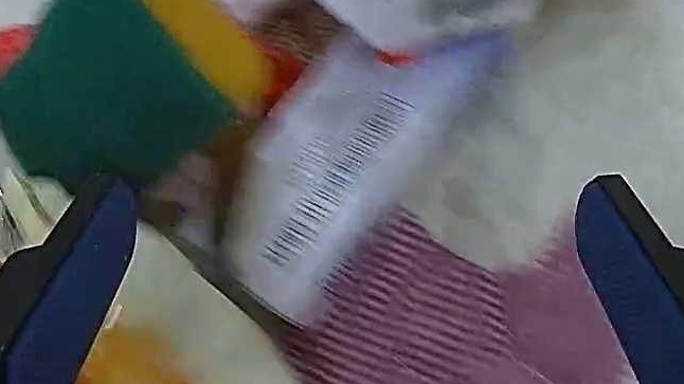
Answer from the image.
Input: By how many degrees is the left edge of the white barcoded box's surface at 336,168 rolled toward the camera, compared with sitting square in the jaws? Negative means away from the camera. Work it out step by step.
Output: Normal (right, down, forward): [-0.29, -0.38, -0.88]
Line between the fingertips: [1.00, 0.00, 0.00]
Result: -17
